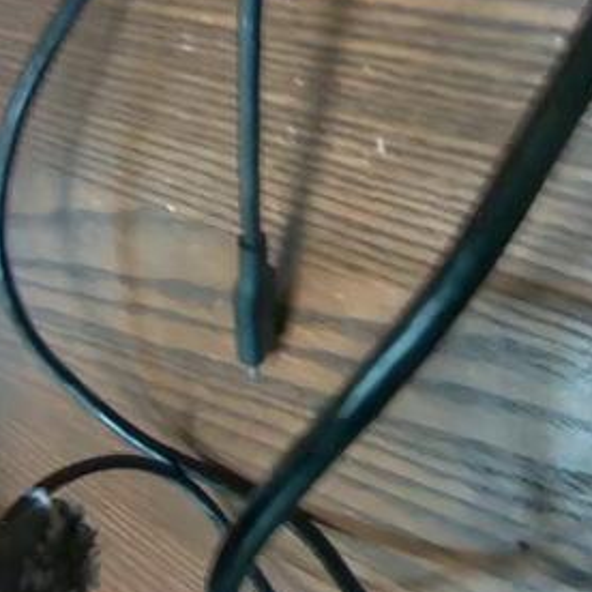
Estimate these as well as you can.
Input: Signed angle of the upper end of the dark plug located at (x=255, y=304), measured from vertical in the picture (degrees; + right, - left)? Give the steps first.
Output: Ends: upper (x=255, y=234); lower (x=254, y=374)
Result: 0
